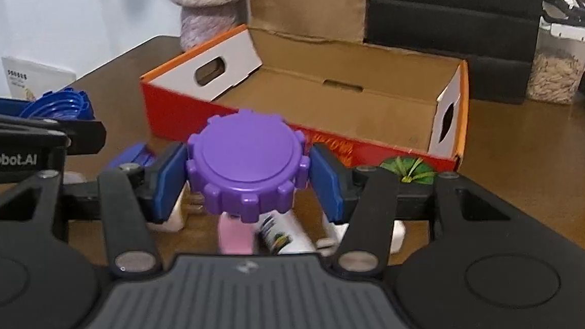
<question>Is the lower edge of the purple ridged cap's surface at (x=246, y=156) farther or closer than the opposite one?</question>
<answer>closer</answer>
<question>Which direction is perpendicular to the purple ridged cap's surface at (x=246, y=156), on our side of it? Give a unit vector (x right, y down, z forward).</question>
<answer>x=0.08, y=-0.60, z=-0.80</answer>
